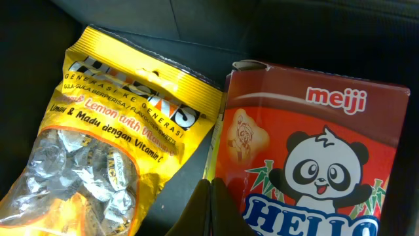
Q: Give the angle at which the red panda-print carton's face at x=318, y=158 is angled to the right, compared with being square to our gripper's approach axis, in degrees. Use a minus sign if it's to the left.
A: -2
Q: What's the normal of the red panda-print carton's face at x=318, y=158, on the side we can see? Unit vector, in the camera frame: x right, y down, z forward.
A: x=-0.02, y=-0.03, z=-1.00
